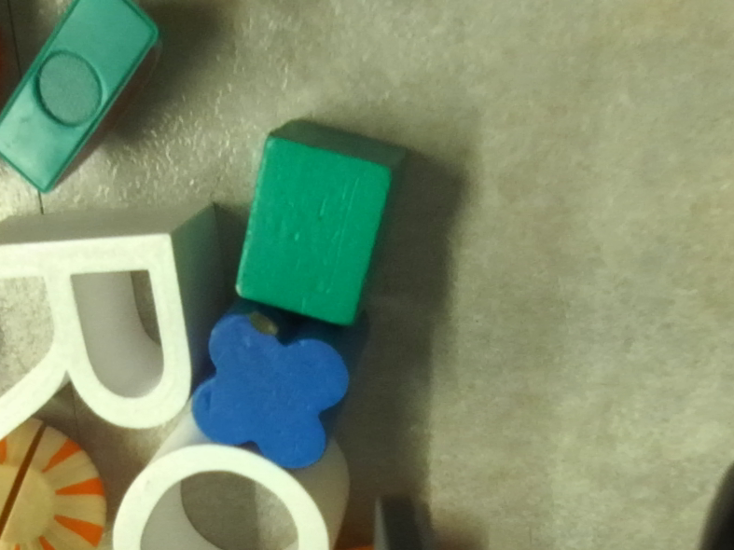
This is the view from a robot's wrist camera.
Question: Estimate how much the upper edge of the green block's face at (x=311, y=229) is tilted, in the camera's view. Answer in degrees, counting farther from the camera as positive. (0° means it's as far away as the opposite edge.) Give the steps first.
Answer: Normal (right, down, forward): (-0.15, 0.23, -0.96)
Result: -11

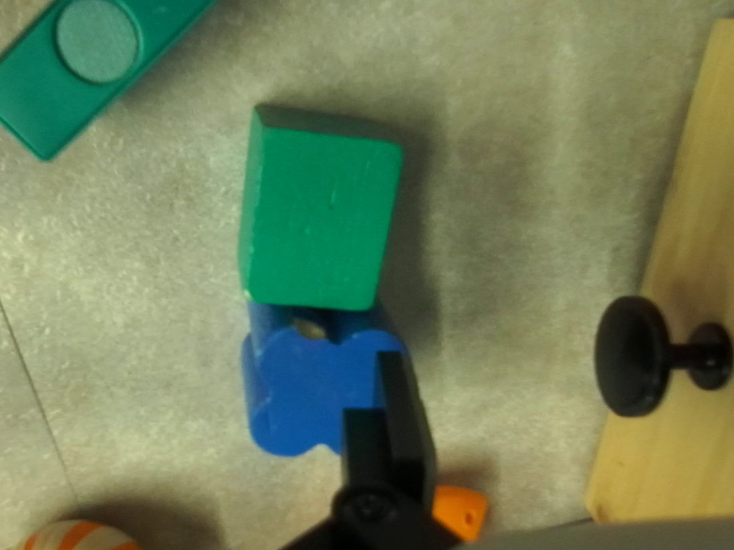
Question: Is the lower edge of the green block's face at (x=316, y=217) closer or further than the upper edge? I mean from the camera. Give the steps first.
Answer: Normal (right, down, forward): (0.19, 0.34, -0.92)
Result: further

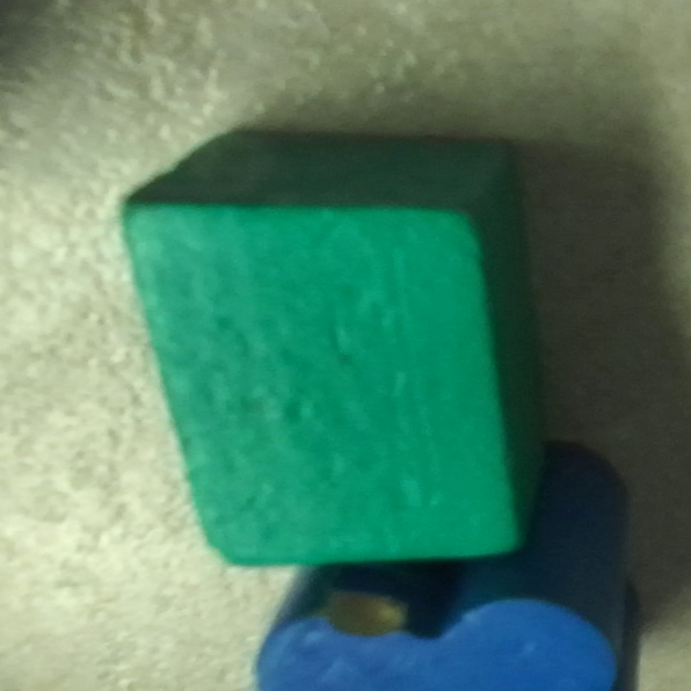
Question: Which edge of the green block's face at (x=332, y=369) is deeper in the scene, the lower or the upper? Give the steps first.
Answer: Normal (right, down, forward): (-0.24, 0.36, -0.90)
Result: the lower edge

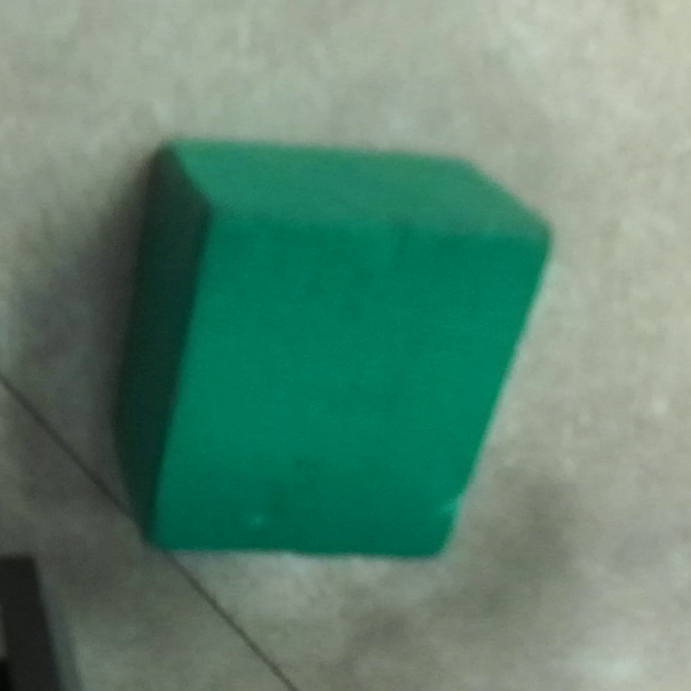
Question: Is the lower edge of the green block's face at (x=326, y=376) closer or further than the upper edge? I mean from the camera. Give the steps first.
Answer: Normal (right, down, forward): (0.29, 0.43, -0.86)
Result: further

